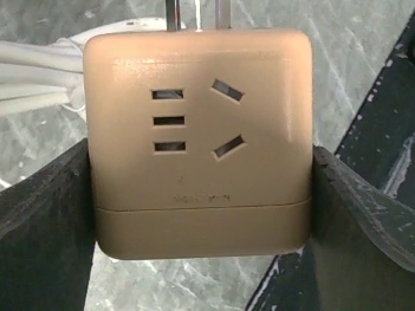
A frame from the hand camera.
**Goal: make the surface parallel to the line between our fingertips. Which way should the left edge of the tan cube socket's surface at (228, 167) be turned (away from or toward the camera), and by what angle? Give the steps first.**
Normal (right, down, forward): [0.00, 0.26, -0.97]
Line between the fingertips: [1.00, 0.01, -0.04]
Result: turn it away from the camera by 2 degrees

